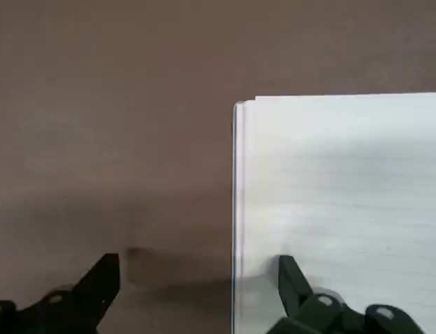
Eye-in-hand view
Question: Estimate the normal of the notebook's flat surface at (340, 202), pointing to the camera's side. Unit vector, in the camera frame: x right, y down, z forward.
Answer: [-0.11, 0.03, -0.99]

